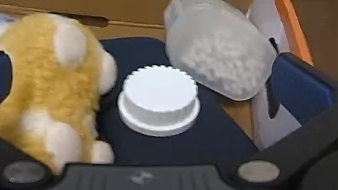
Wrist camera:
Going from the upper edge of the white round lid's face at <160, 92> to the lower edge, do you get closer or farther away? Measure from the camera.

Closer

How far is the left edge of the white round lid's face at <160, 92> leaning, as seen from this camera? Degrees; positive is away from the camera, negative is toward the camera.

-5

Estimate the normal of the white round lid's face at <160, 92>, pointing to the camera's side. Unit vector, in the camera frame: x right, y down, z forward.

(0.07, -0.73, -0.68)

